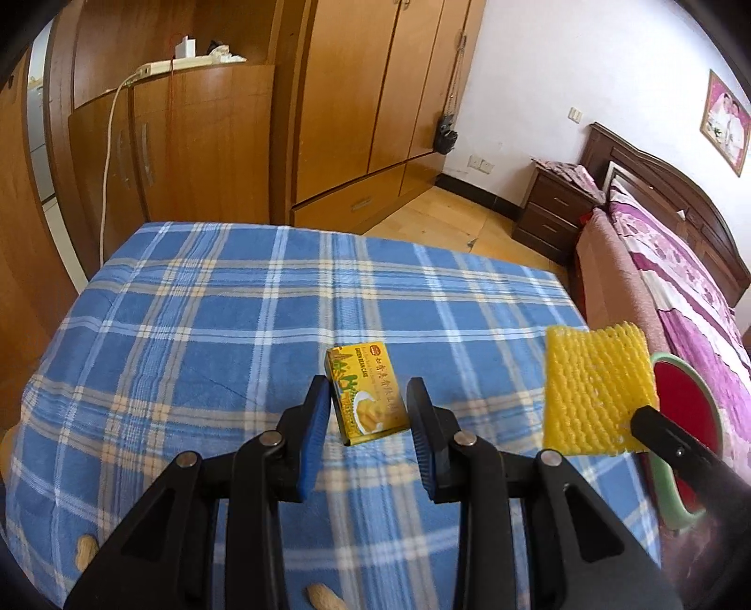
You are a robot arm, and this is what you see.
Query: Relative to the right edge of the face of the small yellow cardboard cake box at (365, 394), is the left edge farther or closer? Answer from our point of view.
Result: closer
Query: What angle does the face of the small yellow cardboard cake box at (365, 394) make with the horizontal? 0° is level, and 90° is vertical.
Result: 10 deg
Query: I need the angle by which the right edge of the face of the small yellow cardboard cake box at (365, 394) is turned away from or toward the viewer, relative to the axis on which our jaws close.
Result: 10 deg away
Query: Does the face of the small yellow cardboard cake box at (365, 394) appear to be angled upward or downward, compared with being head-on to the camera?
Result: up
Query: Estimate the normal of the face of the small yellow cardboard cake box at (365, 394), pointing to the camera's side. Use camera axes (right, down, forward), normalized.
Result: [0.19, -0.56, -0.81]
